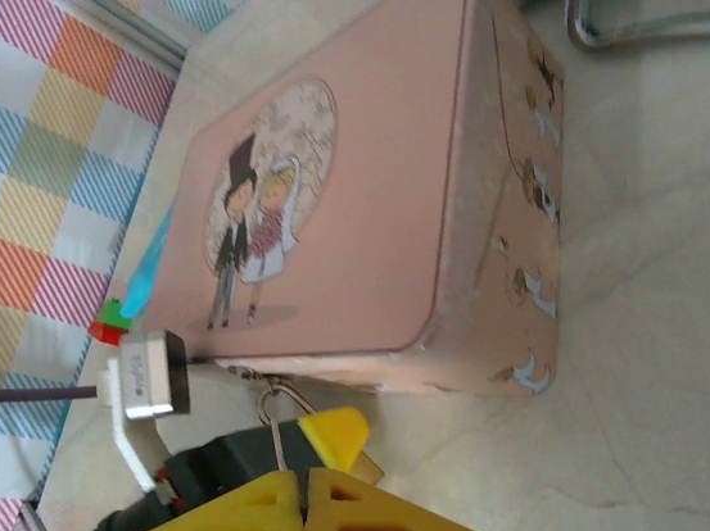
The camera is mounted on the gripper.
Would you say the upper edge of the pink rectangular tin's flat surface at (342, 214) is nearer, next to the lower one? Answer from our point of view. No
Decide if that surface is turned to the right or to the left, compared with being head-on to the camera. To the left
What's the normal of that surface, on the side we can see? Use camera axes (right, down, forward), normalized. [-0.69, -0.34, -0.64]
